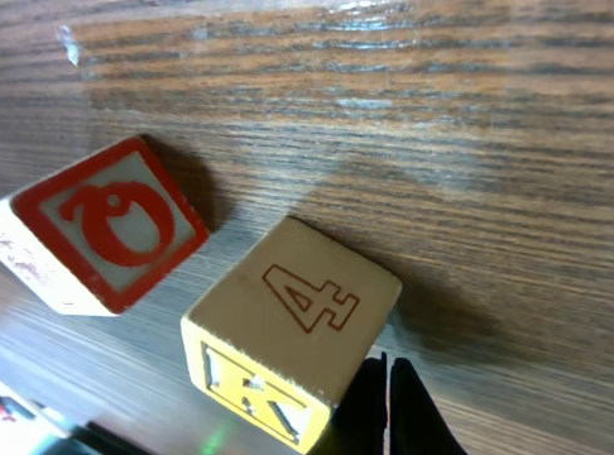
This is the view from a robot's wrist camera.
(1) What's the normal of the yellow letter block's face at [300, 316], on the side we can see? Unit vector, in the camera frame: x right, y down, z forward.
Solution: x=0.07, y=-0.61, z=-0.79
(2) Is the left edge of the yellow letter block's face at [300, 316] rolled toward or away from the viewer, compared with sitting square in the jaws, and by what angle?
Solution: 13° toward the viewer
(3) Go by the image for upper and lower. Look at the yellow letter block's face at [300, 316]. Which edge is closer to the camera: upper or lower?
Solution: The lower edge
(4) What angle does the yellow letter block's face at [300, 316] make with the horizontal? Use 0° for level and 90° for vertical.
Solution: 84°
